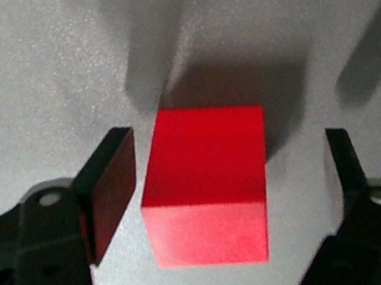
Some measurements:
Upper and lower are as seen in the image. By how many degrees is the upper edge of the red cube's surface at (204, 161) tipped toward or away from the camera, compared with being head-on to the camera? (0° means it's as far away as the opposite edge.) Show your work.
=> Normal (right, down, forward): (-0.14, -0.58, -0.80)
Result: away from the camera by 34 degrees
